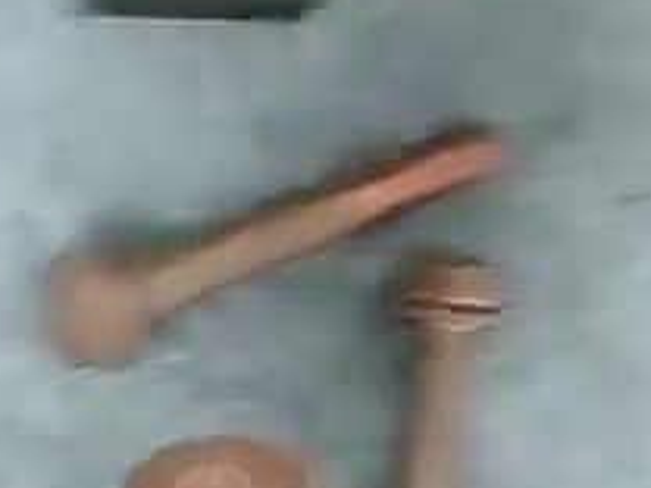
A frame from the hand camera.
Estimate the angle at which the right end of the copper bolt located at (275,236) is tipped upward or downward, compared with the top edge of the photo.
up by 23 degrees

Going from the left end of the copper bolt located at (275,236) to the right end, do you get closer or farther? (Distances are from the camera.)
farther

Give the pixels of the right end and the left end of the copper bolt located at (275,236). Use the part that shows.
(501,140) and (52,330)

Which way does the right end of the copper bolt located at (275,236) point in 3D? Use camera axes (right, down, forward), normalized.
(0.85, -0.37, 0.37)

